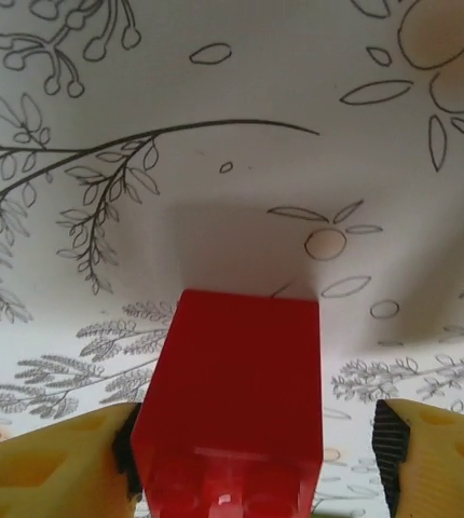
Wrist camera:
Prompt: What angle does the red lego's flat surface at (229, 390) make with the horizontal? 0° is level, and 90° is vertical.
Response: 88 degrees

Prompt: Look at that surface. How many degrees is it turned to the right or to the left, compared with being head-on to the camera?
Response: 0 degrees

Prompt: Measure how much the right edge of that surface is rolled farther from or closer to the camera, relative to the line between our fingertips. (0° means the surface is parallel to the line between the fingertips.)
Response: 3 degrees farther from the camera

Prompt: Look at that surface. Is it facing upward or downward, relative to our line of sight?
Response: upward

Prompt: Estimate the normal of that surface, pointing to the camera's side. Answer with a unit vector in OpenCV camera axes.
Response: x=0.00, y=-0.78, z=-0.62

